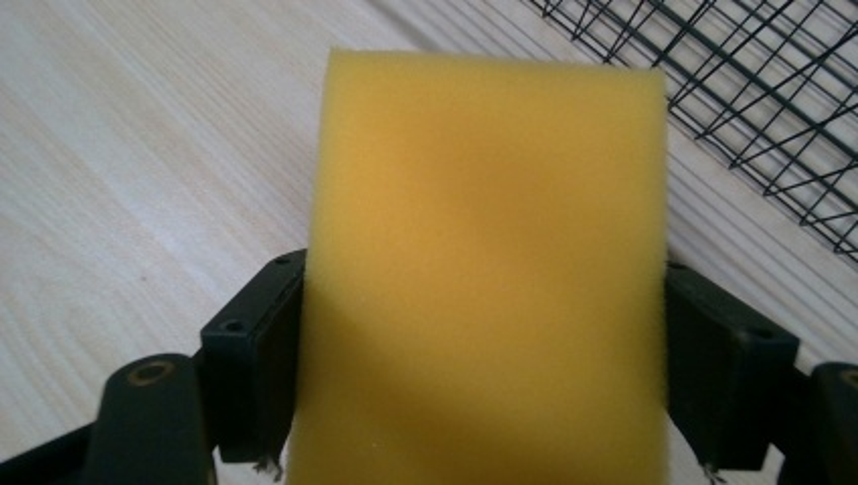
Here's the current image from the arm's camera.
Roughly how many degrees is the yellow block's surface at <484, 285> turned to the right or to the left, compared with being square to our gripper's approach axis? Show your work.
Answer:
Normal (right, down, forward): (0.02, -0.09, -1.00)
Fingers: (-0.01, -0.31, 0.95)
Result: 1° right
